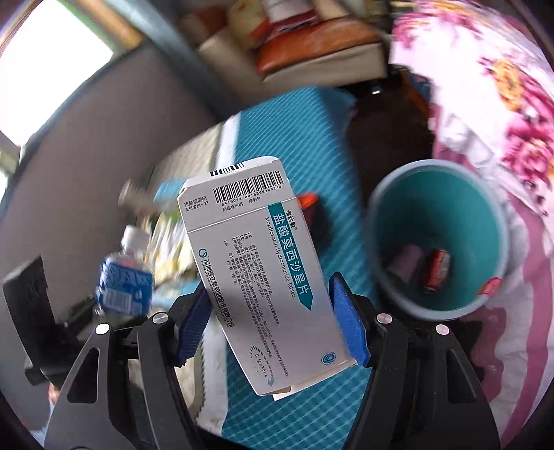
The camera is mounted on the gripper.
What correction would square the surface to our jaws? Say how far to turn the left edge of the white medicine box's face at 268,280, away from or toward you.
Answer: turn it 5 degrees away from me
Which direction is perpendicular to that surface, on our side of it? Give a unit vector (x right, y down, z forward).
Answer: (0.10, -0.10, -0.99)
